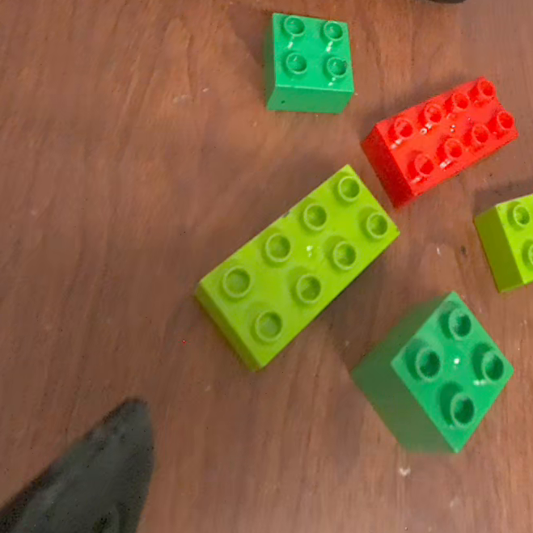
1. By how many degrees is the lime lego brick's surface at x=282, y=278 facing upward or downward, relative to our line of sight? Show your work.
Normal (right, down, forward): (0.20, -0.20, -0.96)
Result: 11° up
